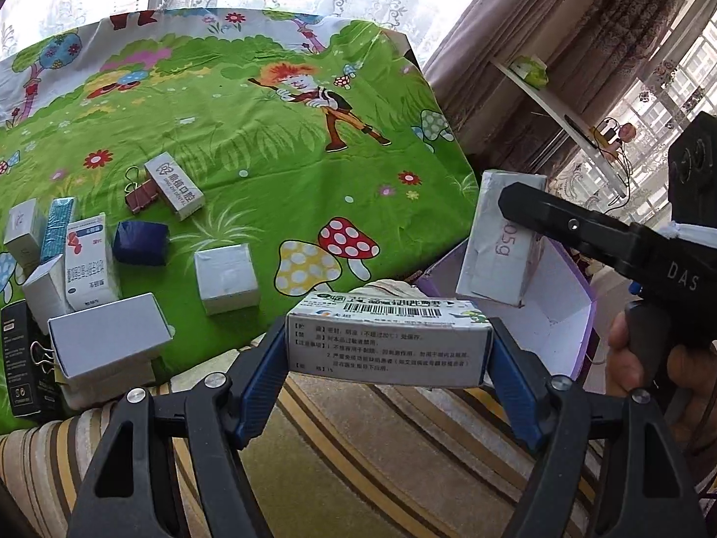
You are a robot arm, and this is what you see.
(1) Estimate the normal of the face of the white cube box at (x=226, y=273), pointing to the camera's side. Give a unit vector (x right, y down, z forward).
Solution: (0.33, -0.47, -0.82)
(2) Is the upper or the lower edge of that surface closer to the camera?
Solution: lower
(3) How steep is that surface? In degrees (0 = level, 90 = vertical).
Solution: 1°
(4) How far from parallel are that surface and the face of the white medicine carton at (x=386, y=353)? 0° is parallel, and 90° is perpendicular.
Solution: 45°
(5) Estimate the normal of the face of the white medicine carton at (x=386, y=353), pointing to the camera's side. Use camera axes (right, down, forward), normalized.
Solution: (-0.16, 0.10, -0.98)
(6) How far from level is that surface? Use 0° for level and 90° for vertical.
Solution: 46°
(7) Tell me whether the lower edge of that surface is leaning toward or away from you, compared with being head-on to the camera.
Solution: away
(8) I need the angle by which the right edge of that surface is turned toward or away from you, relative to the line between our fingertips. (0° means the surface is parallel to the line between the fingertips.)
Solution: toward by 5°
